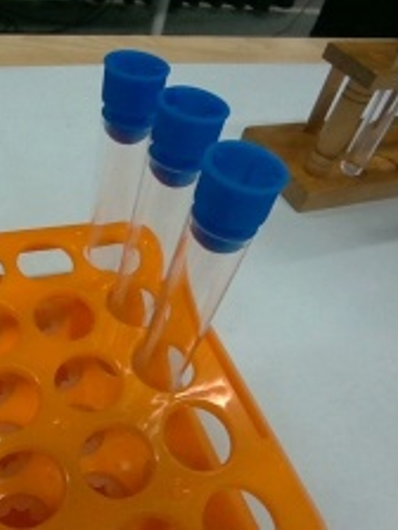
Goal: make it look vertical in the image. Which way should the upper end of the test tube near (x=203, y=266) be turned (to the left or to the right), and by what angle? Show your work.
Ends: upper (x=255, y=145); lower (x=151, y=385)
Result: turn it to the left by 24 degrees

